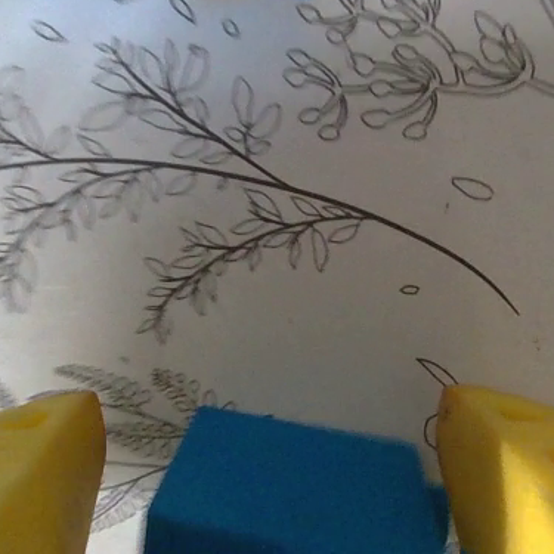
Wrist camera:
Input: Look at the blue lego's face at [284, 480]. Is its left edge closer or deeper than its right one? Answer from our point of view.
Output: closer
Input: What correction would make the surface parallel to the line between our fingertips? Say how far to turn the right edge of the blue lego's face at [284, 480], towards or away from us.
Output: turn it towards us by 6°
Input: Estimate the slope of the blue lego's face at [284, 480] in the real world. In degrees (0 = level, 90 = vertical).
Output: 90°
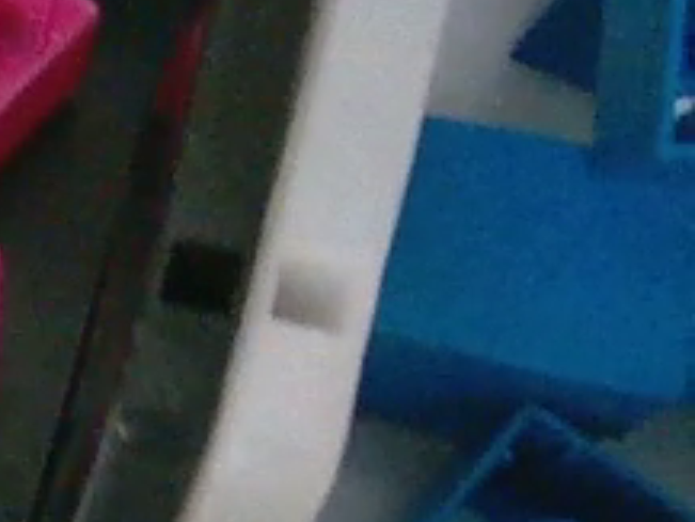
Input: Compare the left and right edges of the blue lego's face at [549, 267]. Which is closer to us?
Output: left
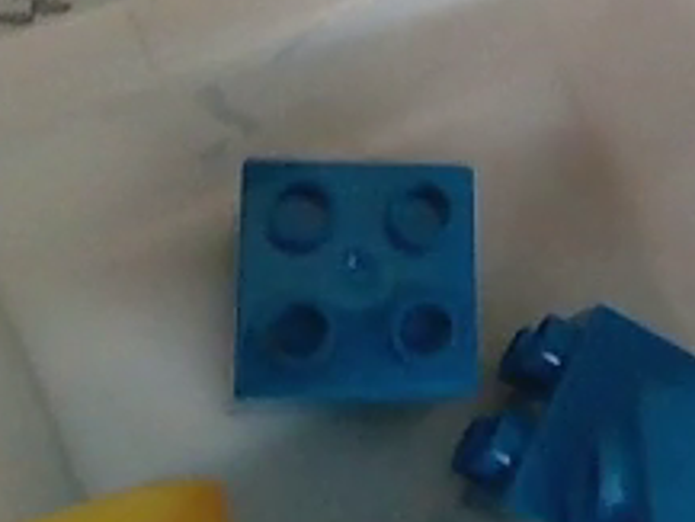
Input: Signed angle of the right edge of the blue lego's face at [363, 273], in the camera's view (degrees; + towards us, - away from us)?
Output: -9
